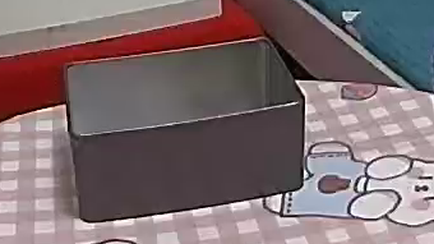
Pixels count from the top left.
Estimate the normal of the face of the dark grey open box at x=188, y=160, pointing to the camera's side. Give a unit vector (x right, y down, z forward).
(0.22, 0.50, -0.84)

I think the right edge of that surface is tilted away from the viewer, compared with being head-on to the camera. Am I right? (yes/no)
Yes

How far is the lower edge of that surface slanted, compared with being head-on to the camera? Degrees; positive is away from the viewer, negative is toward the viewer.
34

